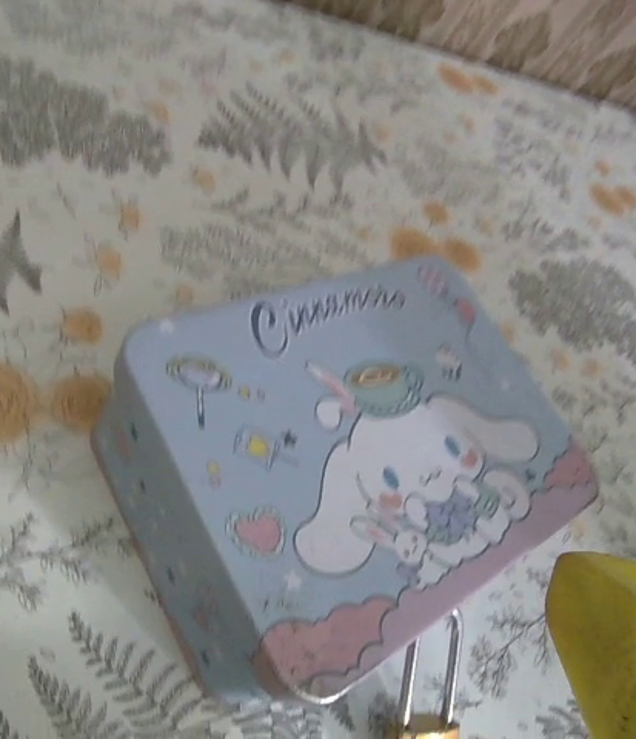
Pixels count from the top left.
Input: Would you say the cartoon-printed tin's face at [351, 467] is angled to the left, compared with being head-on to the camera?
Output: No.
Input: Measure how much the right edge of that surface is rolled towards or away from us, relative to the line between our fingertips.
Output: 23 degrees away.
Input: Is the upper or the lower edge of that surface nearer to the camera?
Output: Lower.
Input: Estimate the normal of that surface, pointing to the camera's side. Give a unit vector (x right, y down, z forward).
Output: (0.48, -0.48, -0.74)
